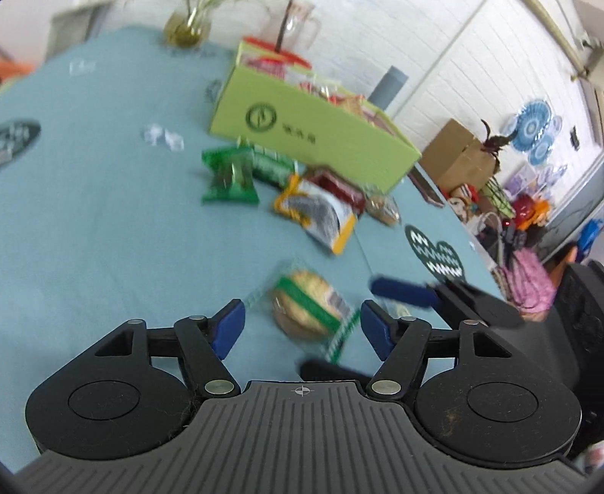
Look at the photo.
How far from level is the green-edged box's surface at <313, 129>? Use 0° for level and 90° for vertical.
90 degrees.

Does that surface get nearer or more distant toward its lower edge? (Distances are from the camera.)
More distant.

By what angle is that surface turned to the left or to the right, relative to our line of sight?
Right by 12 degrees.

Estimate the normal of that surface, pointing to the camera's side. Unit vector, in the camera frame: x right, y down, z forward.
(0.16, 0.77, -0.62)

